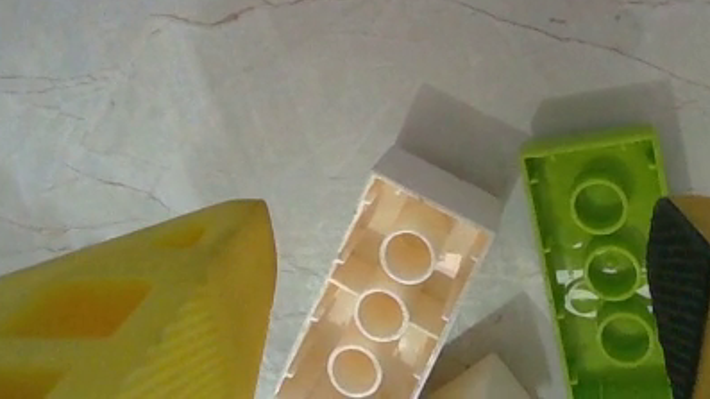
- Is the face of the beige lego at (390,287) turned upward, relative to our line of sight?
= no
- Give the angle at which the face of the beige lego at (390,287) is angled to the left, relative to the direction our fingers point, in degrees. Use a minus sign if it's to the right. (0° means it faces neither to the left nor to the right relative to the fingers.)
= 11
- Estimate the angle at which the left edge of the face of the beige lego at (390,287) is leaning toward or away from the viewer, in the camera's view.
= away by 17°
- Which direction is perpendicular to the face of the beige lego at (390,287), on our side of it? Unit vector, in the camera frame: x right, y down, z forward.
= x=-0.31, y=0.36, z=-0.88
